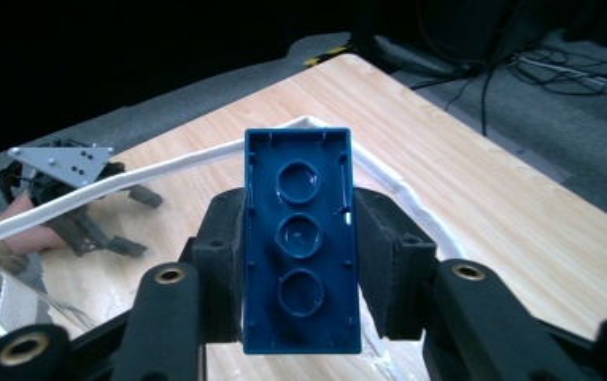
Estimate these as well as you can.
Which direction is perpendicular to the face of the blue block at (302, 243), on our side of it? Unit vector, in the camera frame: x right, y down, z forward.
(0.08, -0.23, -0.97)
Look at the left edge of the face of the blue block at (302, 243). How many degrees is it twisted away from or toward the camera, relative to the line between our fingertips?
1 degree away from the camera.
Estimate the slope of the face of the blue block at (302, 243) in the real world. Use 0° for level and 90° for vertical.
25 degrees.
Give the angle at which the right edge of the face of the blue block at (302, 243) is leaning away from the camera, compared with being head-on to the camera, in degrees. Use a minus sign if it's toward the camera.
4
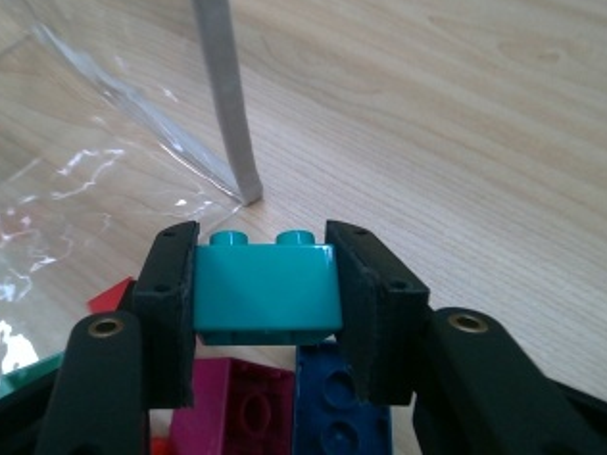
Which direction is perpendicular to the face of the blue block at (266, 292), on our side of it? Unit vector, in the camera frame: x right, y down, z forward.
(0.20, -0.41, -0.89)
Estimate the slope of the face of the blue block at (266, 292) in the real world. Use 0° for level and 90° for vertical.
10 degrees.
